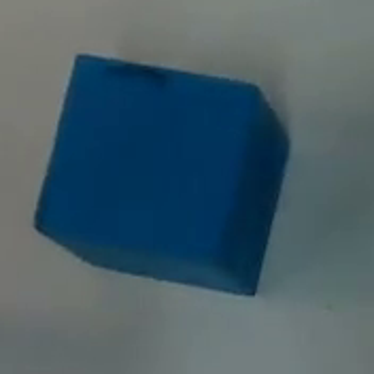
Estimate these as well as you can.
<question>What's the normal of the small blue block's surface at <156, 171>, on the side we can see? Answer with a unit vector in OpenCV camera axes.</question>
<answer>[-0.25, -0.29, -0.93]</answer>
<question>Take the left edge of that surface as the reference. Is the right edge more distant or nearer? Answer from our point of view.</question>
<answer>Nearer</answer>
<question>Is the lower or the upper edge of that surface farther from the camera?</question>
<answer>The upper edge</answer>
